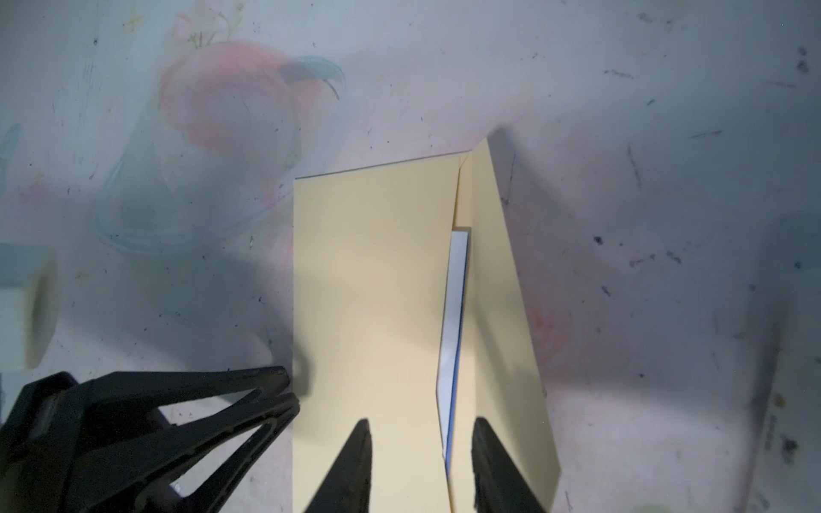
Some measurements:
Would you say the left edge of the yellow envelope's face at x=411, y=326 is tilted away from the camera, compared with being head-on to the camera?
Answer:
Yes.
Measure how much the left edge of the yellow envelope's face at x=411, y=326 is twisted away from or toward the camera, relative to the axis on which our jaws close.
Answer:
22 degrees away.
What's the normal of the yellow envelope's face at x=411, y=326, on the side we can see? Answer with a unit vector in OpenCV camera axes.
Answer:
[-0.38, -0.07, -0.92]
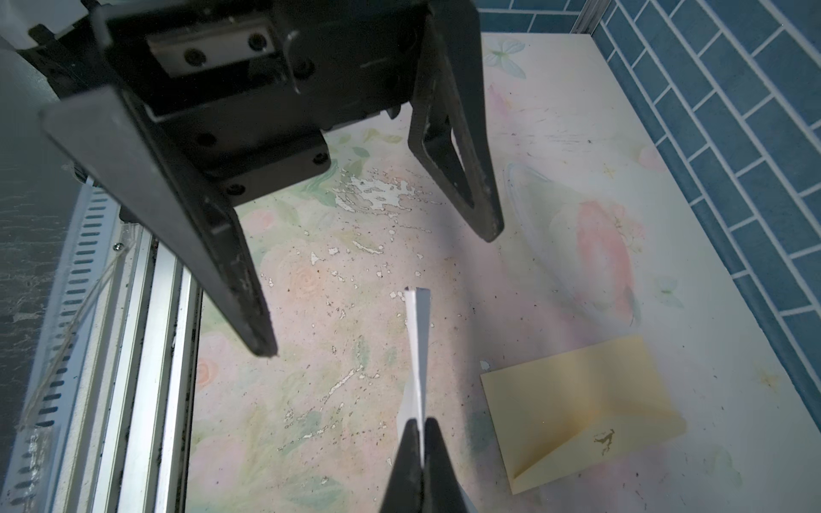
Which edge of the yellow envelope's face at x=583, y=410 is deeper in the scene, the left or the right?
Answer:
Right.
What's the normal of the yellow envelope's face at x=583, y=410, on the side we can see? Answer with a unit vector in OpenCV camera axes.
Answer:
[0.10, -0.42, -0.90]
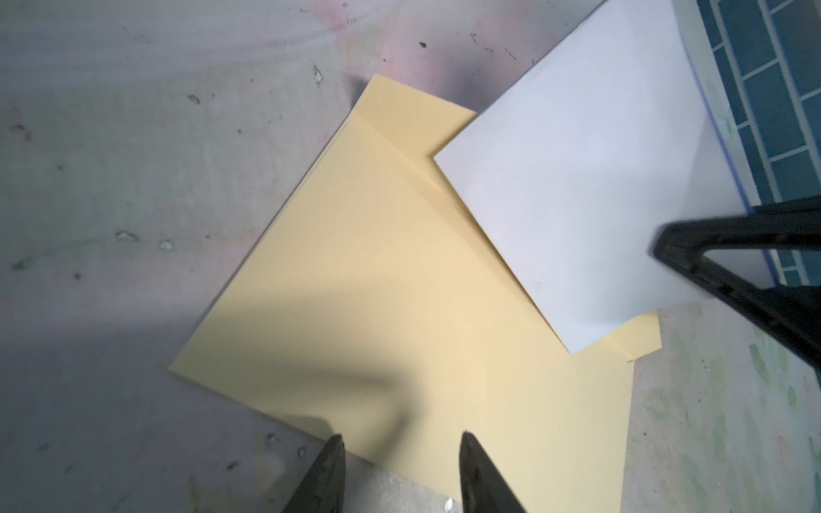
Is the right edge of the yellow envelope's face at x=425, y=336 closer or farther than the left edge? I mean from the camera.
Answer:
Farther.
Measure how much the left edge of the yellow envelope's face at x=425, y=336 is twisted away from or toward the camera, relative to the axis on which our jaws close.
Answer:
26 degrees toward.
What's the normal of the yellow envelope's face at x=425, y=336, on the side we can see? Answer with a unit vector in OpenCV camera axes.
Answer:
[0.48, -0.24, -0.84]
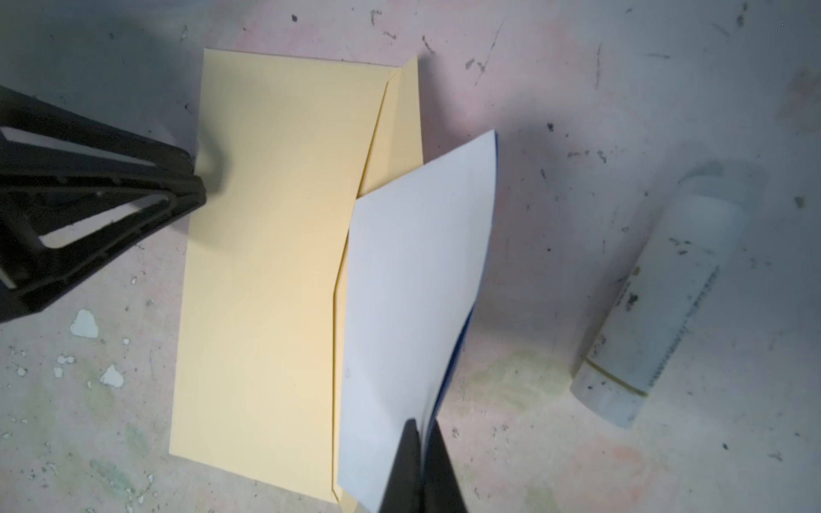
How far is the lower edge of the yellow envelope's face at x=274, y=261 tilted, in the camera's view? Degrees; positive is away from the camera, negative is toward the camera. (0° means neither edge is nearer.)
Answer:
3
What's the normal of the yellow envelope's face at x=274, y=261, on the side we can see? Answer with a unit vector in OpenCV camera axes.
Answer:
[-0.17, 0.02, -0.99]
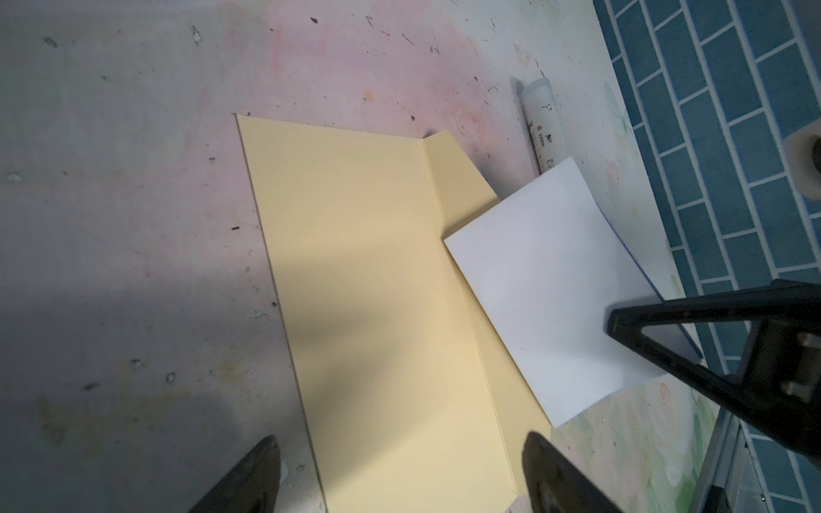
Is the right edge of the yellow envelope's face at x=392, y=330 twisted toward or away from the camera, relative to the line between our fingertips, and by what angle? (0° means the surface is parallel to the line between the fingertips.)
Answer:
32 degrees away.
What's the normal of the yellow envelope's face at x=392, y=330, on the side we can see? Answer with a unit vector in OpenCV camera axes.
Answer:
[0.57, -0.26, -0.78]
